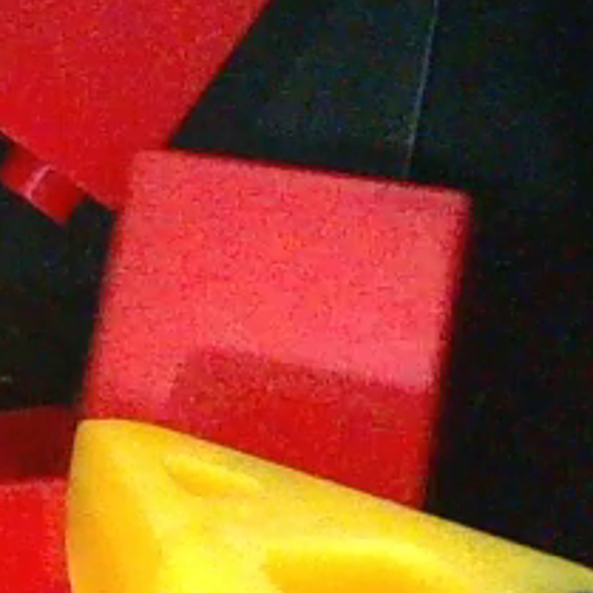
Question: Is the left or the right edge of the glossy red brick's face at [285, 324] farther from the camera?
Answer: right

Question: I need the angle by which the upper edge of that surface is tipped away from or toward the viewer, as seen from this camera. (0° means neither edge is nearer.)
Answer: toward by 6 degrees

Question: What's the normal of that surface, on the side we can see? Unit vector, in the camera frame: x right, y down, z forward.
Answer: (0.23, 0.08, -0.97)

